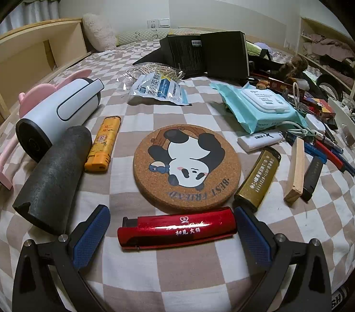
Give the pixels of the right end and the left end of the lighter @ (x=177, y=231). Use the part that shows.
(x=236, y=221) and (x=117, y=233)
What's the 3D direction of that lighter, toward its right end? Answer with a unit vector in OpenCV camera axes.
[0.99, -0.05, 0.14]
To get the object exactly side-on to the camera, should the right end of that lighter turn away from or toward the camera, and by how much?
Turn it 6° toward the camera.
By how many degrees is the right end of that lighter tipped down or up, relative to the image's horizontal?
6° up.
